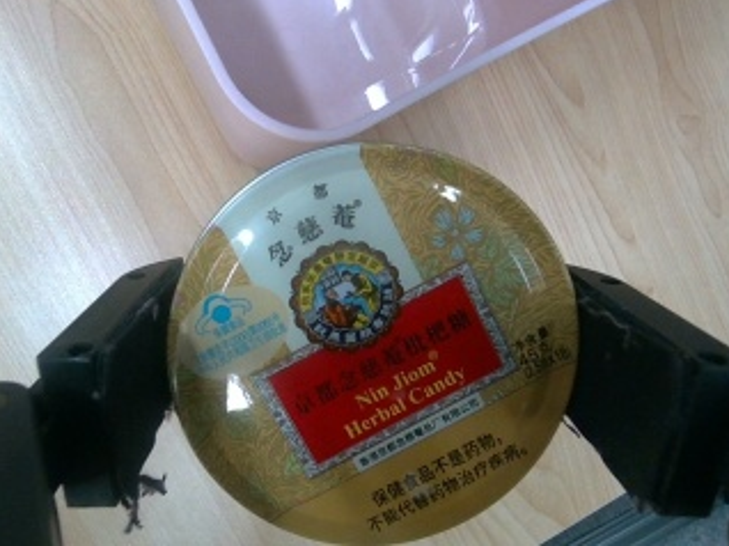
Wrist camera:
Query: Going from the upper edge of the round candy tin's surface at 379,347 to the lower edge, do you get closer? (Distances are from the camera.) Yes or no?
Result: No.
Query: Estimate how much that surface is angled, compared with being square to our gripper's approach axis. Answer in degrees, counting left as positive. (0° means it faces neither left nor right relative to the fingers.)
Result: -3
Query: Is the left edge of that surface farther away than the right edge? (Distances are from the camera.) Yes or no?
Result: No.
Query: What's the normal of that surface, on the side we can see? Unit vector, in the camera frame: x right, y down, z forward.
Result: (0.15, 0.13, -0.98)
